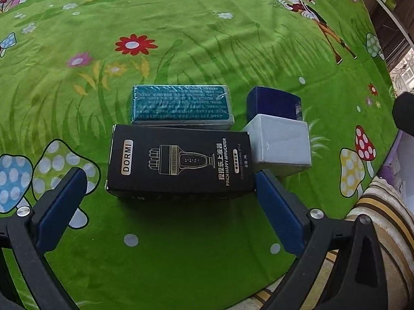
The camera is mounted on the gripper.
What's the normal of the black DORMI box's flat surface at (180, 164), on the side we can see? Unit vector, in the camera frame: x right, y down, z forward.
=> (0.28, -0.28, -0.92)
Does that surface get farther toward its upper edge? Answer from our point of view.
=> Yes
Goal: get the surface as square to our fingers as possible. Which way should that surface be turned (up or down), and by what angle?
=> Turn it down by 44°
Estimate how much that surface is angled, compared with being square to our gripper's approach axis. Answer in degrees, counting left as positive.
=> -8
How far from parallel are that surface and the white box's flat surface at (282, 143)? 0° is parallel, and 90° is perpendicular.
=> 3°
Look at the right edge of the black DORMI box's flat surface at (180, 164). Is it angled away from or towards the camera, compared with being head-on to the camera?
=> Away from the camera
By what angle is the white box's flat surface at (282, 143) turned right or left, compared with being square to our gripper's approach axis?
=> Right by 6°
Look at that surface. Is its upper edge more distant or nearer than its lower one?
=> More distant
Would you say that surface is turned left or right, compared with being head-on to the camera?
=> Right
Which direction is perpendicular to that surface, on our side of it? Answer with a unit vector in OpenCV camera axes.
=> (0.26, -0.24, -0.94)
